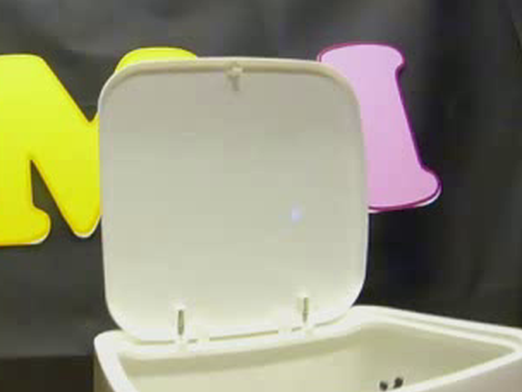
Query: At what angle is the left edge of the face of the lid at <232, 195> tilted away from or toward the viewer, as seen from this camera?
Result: toward by 19 degrees
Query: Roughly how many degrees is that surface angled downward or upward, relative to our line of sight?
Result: down by 2 degrees
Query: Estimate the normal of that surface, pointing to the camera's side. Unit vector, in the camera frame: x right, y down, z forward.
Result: (0.38, 0.03, -0.93)
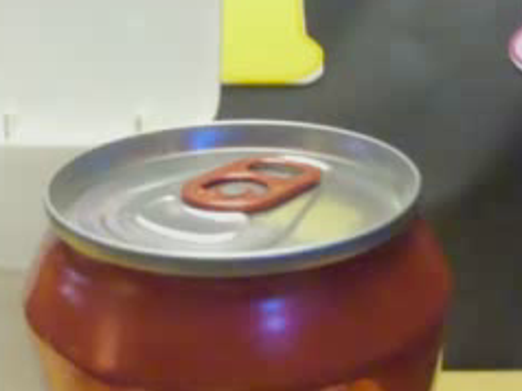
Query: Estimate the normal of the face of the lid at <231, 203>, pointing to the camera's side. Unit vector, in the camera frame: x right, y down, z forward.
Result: (-0.03, -0.90, -0.44)
